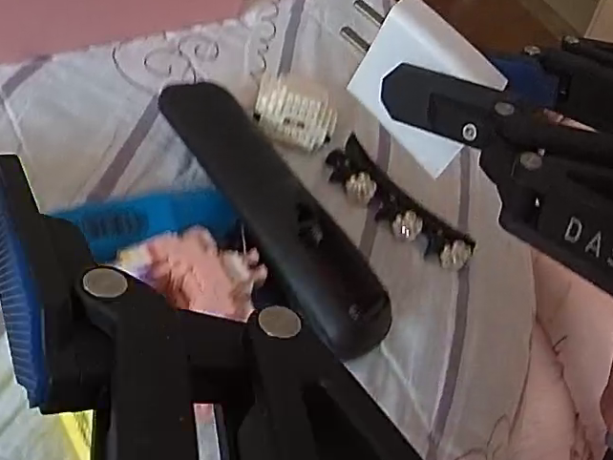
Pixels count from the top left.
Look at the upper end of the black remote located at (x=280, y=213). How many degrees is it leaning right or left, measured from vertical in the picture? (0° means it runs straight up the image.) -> 36 degrees left
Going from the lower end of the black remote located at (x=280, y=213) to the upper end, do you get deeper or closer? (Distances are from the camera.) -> deeper
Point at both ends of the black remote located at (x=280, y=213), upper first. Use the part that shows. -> (x=175, y=79) and (x=372, y=351)
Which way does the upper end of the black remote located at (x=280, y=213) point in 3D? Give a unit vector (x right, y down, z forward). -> (-0.59, -0.74, 0.31)
